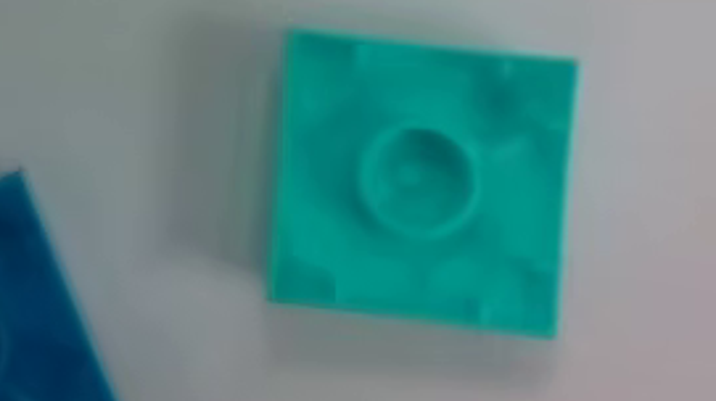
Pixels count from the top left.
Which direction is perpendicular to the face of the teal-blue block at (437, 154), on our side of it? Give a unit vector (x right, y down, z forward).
x=0.12, y=0.13, z=-0.98

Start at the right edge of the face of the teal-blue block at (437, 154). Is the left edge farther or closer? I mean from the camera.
closer

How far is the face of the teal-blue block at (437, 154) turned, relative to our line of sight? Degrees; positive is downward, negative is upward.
6

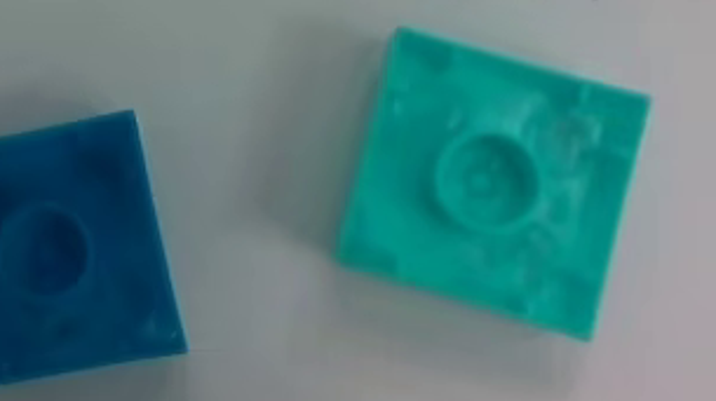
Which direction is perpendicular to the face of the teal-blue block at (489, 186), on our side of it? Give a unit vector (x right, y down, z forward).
x=0.10, y=0.01, z=-1.00

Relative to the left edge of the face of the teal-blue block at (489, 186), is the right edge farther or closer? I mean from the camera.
farther

